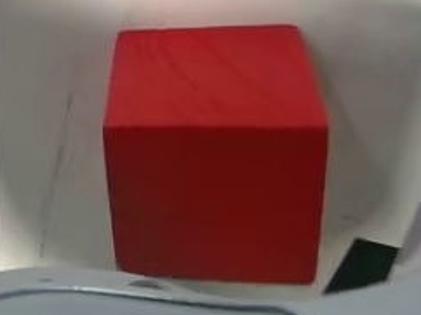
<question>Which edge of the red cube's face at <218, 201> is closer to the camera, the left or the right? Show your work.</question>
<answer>Normal (right, down, forward): [0.11, 0.58, -0.81]
Result: left</answer>
